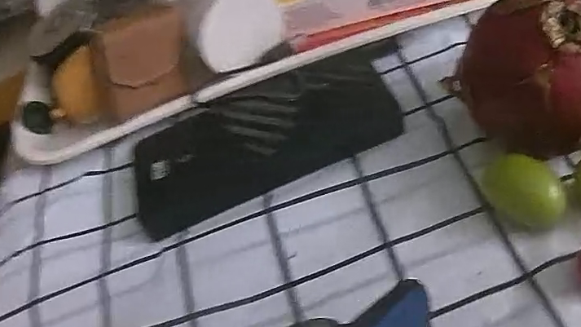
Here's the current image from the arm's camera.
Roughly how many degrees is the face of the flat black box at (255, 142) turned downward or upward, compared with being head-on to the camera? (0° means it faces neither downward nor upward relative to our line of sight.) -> Up by 43°.
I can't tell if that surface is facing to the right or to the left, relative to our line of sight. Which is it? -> Left.
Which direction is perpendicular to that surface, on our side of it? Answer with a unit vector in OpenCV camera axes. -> [-0.23, -0.63, -0.74]
